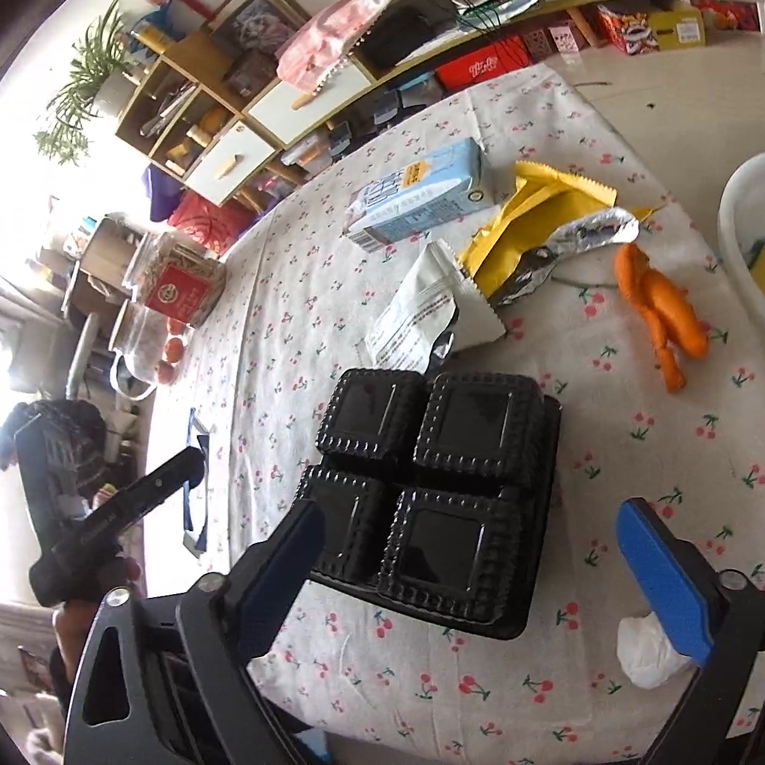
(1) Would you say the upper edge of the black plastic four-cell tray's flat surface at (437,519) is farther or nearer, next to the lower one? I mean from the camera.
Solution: farther
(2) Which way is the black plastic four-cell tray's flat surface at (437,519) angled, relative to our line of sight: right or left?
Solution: left
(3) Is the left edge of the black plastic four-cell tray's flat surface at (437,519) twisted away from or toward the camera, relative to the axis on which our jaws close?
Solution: away
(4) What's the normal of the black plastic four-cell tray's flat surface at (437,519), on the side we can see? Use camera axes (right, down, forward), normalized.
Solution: [-0.42, -0.54, -0.73]
